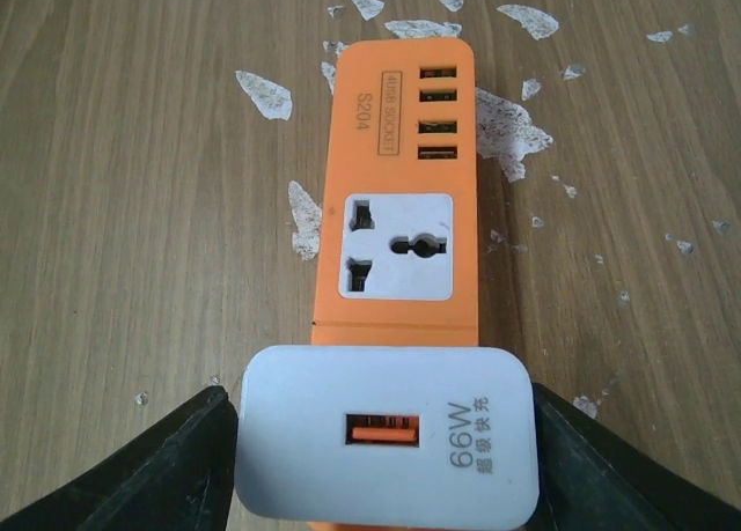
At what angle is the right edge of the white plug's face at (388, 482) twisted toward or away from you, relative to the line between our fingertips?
3° toward me
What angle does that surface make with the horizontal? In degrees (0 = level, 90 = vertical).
5°
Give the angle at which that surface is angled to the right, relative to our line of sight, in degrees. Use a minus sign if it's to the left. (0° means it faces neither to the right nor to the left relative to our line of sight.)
-1
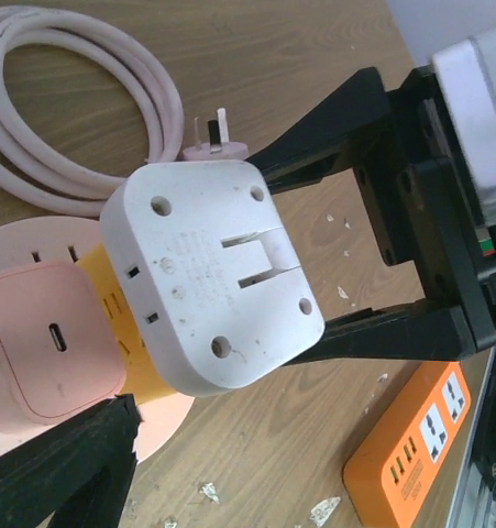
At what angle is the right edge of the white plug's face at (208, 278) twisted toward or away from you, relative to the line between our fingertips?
48° away from me
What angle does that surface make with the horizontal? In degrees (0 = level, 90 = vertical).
5°
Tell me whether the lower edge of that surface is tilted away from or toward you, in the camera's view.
Toward me
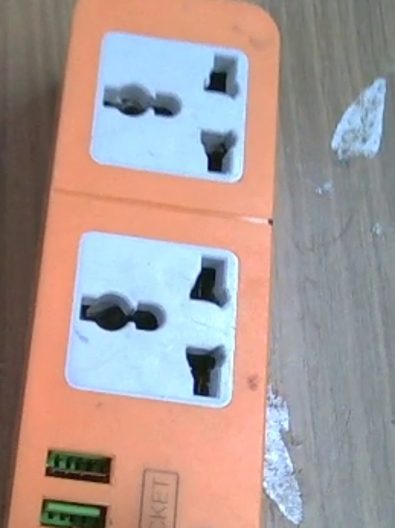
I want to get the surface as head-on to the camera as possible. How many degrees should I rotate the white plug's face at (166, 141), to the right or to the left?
Turn it 17° to the left
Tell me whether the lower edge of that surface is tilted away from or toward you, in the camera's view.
Toward me
